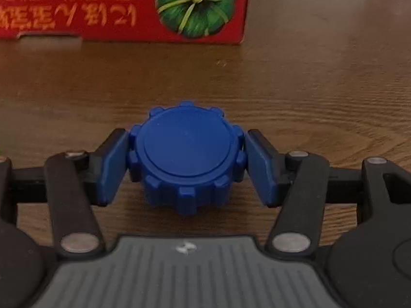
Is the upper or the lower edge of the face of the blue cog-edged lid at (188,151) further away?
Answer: The upper edge.
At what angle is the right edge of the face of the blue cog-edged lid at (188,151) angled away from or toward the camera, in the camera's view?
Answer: Away from the camera by 1°.
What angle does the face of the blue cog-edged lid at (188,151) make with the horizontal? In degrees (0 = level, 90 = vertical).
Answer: 9°.
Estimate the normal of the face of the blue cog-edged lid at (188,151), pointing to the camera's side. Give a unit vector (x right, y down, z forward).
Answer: x=0.05, y=-0.53, z=-0.85
